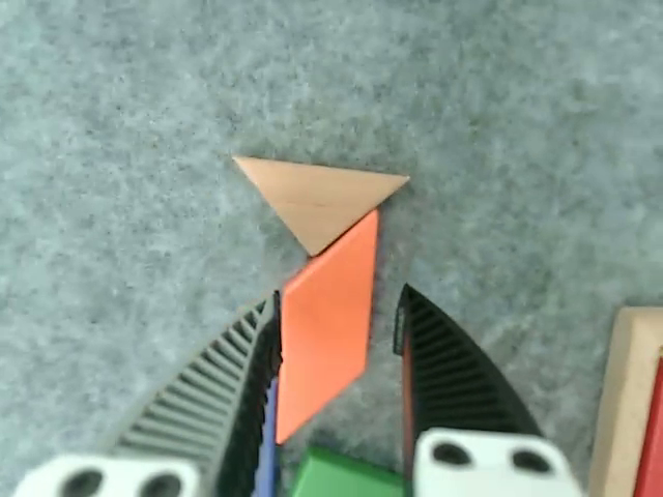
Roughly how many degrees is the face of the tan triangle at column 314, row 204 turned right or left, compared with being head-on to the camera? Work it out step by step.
Normal (right, down, forward): (0.03, 0.16, -0.99)
Result: 0 degrees.

